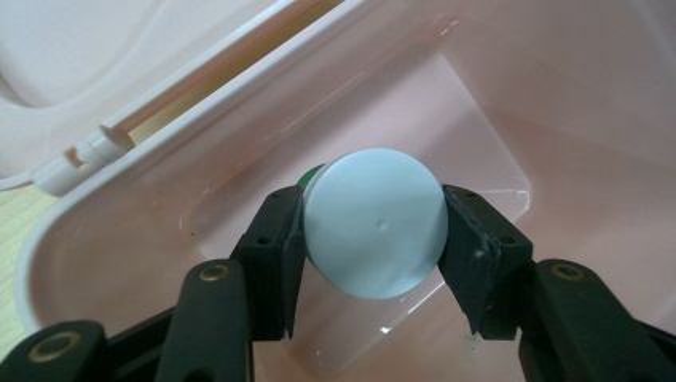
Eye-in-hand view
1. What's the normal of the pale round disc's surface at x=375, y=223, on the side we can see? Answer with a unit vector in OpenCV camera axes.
x=0.10, y=-0.02, z=-1.00
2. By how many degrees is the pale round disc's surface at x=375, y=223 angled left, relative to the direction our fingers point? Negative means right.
-6
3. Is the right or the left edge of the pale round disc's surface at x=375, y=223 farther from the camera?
right
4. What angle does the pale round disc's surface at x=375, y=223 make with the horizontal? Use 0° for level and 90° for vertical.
5°
